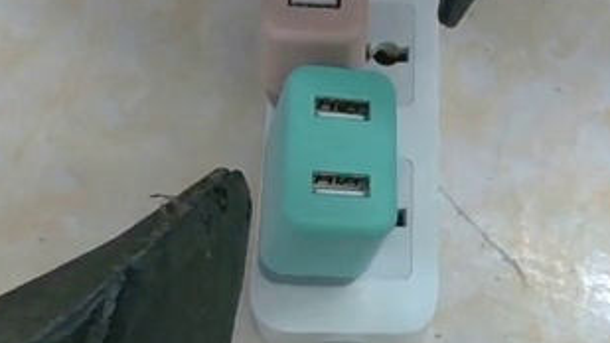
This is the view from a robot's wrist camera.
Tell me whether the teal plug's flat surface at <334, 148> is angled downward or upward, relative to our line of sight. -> up
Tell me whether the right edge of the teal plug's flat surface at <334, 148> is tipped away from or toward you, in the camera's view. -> away
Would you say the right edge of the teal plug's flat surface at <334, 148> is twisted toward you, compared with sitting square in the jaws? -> nope
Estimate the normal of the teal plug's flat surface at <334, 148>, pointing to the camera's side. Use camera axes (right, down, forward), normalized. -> [0.10, -0.34, -0.94]
